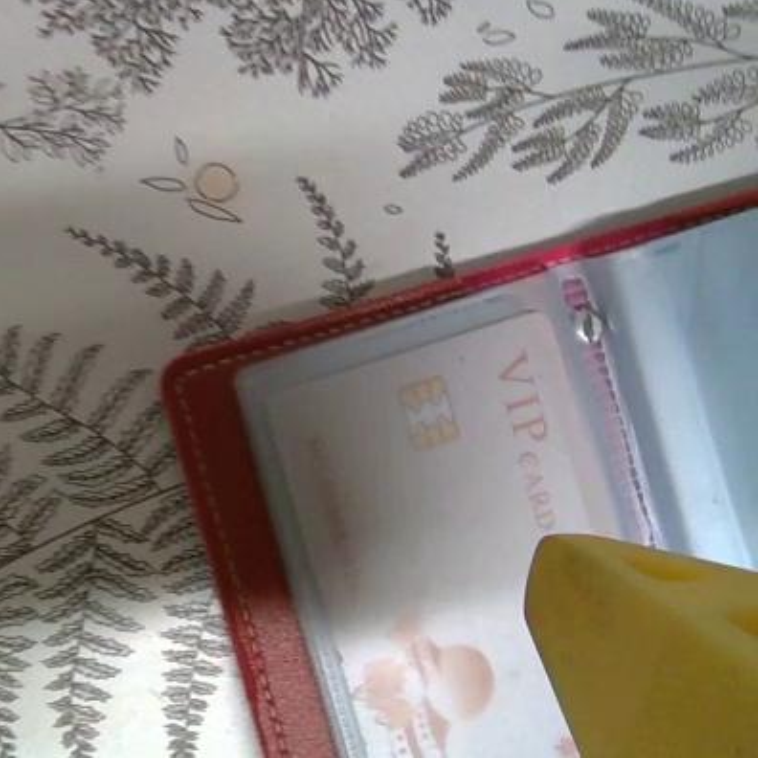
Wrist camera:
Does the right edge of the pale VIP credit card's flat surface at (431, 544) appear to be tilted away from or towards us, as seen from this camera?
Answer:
away
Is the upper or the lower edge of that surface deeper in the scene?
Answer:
lower
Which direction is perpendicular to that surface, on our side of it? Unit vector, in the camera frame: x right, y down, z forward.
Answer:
(0.39, 0.08, -0.92)
